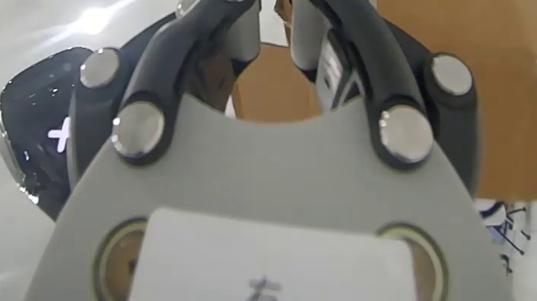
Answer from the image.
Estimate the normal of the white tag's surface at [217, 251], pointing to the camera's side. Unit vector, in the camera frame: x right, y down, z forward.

(0.02, -0.29, -0.96)

